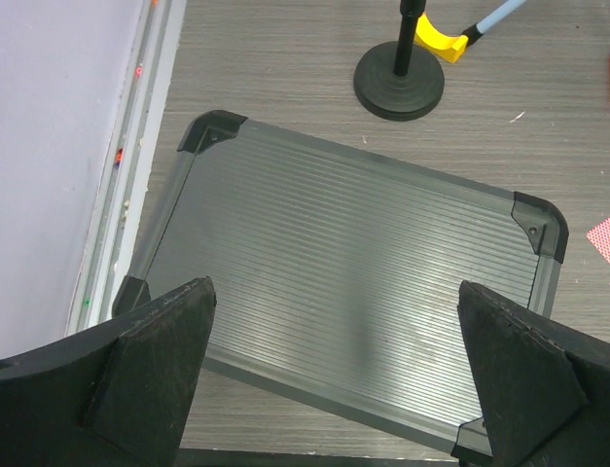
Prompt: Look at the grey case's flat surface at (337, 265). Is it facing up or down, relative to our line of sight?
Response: up

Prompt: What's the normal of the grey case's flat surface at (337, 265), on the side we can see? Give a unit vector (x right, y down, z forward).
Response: (-0.14, -0.22, -0.96)

